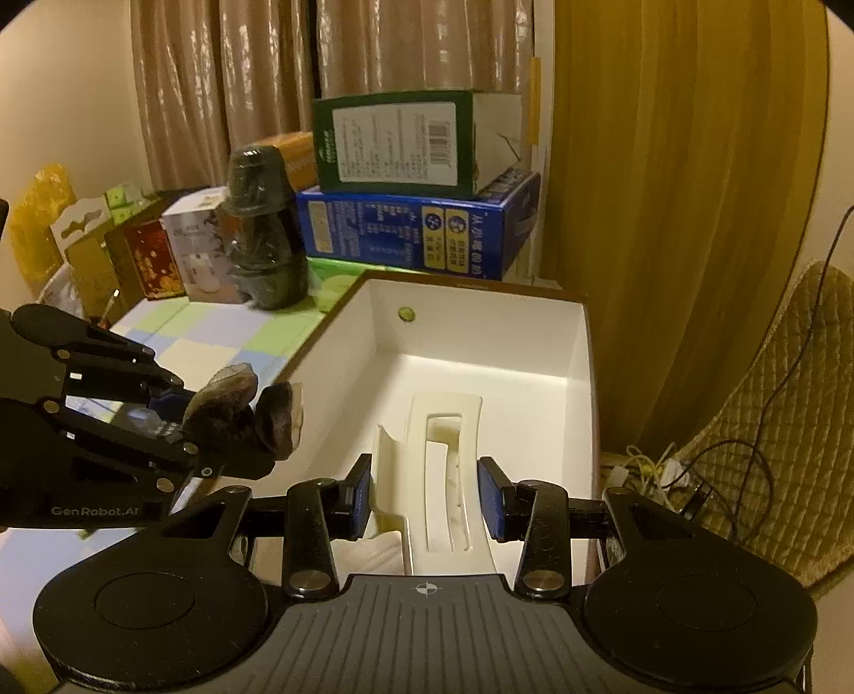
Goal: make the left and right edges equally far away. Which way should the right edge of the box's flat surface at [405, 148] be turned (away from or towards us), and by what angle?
turn it 26° away from us
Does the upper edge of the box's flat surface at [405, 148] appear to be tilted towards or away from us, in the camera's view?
towards us
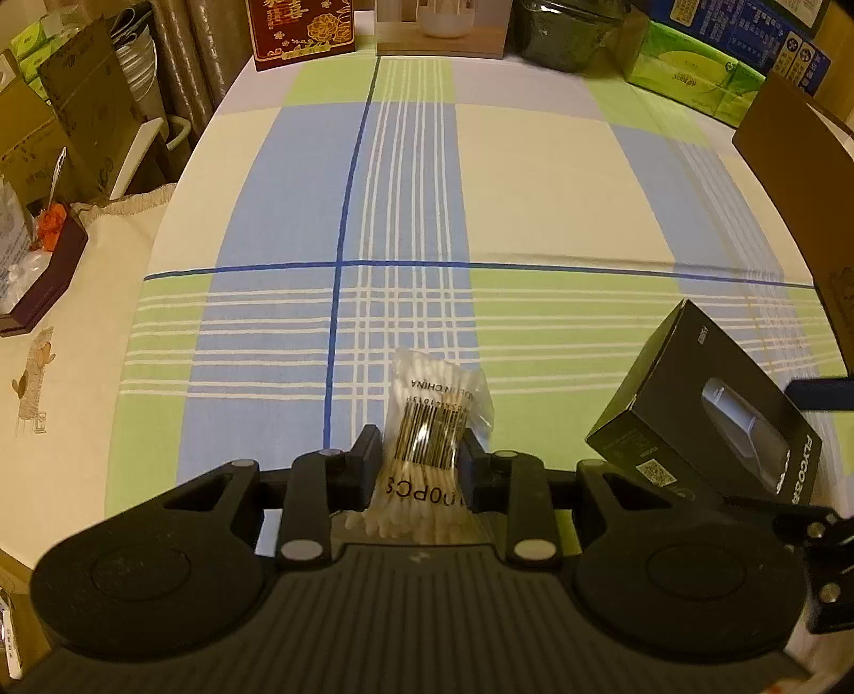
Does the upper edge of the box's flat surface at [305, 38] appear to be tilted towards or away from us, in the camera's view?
towards us
